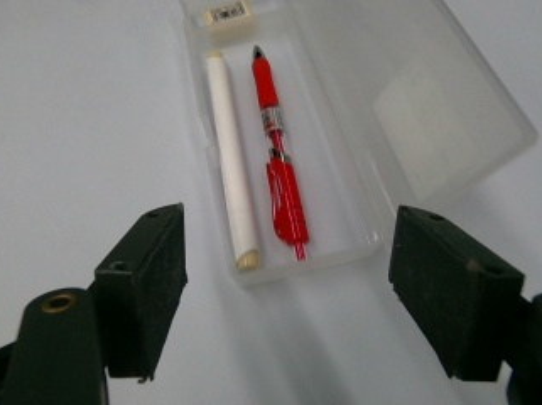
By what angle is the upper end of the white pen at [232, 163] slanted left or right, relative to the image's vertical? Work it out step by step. Ends: upper [213, 51]; lower [250, 269]
Result: Left by 9°.
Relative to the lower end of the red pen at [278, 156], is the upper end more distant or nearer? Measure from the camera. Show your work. Ends: upper [259, 45]; lower [296, 260]
Axis, lower to upper (right, down, forward): (-0.14, -0.91, 0.40)
Result: More distant.
